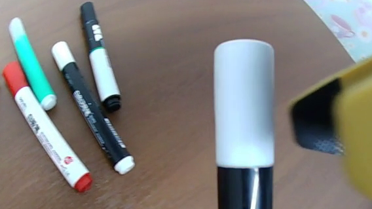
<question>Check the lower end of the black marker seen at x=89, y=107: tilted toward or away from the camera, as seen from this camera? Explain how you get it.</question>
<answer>Ends: lower x=128, y=171; upper x=56, y=43
Axis, upper to lower (right, down, forward): [0.56, 0.78, -0.27]
Result: Toward</answer>
